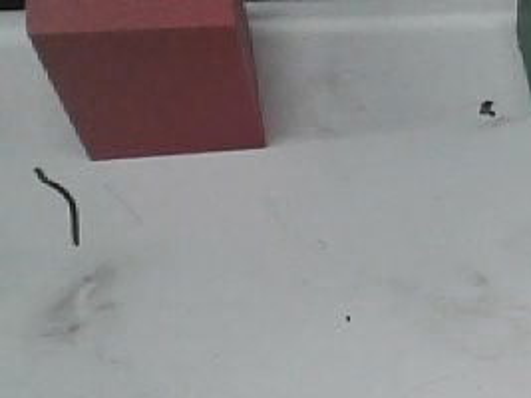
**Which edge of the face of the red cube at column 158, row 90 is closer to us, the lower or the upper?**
upper

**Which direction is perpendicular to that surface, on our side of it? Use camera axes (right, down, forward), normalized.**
[0.07, 0.80, -0.60]

